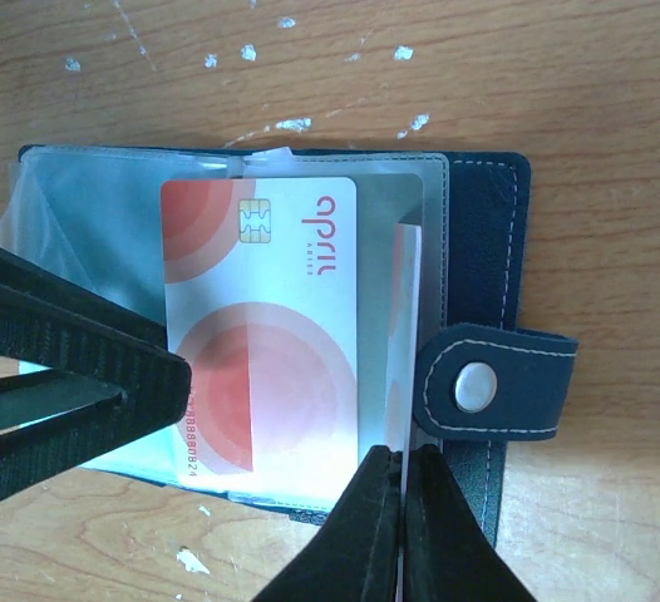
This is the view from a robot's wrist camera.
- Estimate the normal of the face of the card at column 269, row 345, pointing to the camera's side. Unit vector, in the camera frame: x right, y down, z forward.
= (-0.33, 0.11, -0.94)
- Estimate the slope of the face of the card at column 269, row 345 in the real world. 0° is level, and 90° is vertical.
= 5°
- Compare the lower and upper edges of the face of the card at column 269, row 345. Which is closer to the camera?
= Upper
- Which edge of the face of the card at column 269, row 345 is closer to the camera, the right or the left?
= Right
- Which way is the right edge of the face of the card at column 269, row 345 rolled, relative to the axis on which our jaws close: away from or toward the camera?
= Toward
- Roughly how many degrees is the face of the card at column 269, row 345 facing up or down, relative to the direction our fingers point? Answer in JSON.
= {"direction": "up", "degrees": 22}
